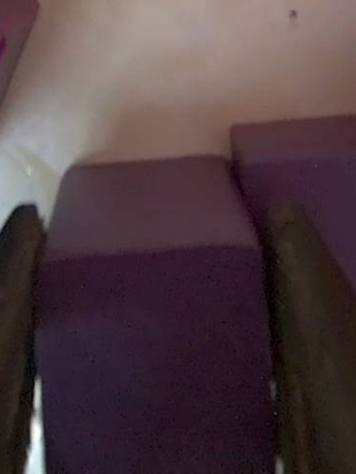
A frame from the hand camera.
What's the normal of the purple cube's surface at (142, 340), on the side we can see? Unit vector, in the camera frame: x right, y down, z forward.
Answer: [0.05, 0.38, -0.92]
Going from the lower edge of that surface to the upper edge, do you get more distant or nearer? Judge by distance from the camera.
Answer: nearer
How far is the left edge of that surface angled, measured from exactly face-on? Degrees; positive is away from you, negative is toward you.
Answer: 0
